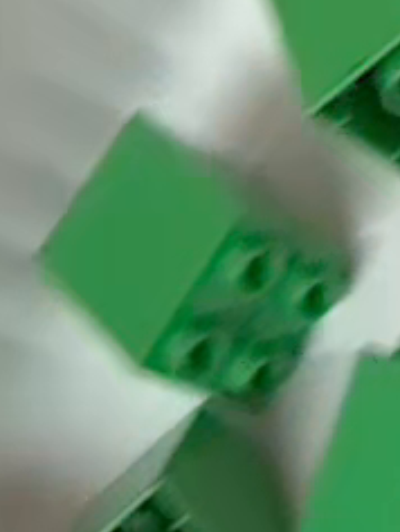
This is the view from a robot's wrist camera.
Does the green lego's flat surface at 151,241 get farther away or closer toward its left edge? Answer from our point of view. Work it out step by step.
Normal (right, down, forward): (-0.66, -0.29, -0.69)
Result: farther away
